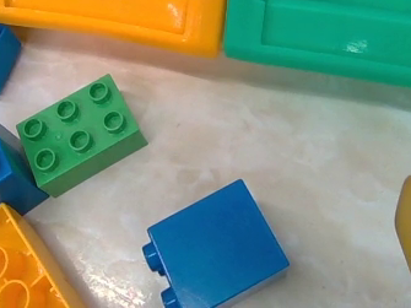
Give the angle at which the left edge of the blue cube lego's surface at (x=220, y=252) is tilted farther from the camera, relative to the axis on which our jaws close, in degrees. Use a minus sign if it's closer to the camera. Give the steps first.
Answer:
Normal (right, down, forward): (-0.09, -0.31, -0.95)
Line between the fingertips: (1.00, -0.02, 0.10)
Result: 10
